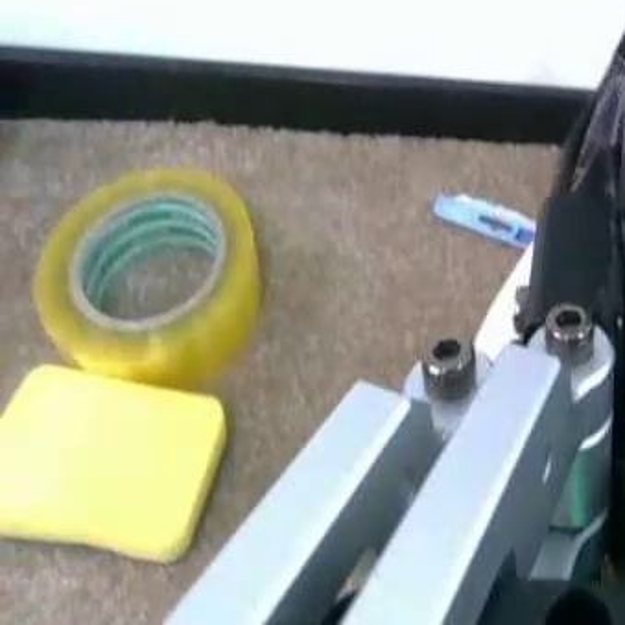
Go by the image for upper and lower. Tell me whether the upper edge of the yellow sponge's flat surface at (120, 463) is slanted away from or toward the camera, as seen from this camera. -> Away.
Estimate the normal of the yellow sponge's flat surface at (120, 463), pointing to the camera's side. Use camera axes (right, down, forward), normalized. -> [-0.06, -0.47, -0.88]
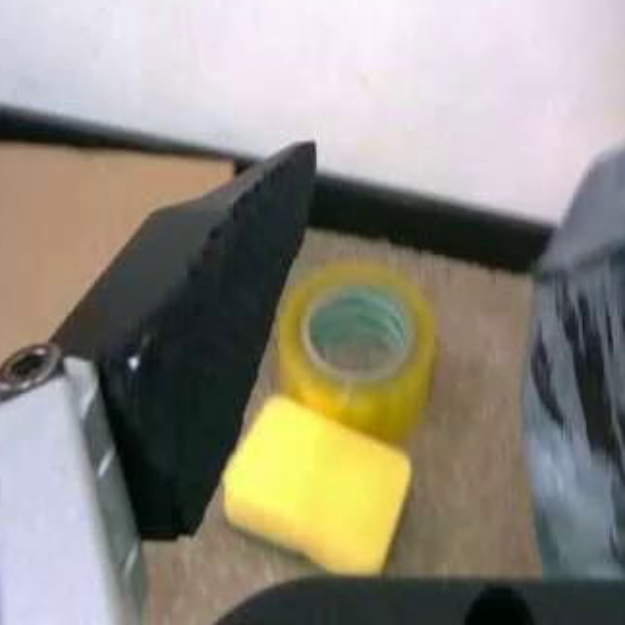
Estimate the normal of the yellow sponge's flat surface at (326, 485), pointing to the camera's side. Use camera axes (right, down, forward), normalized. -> [0.03, -0.68, -0.73]
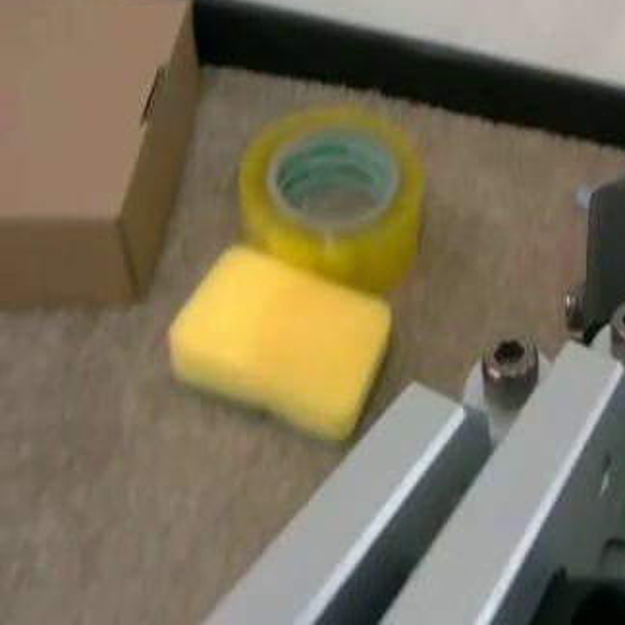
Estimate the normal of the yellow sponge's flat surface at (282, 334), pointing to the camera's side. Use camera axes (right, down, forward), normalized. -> [-0.04, -0.60, -0.80]
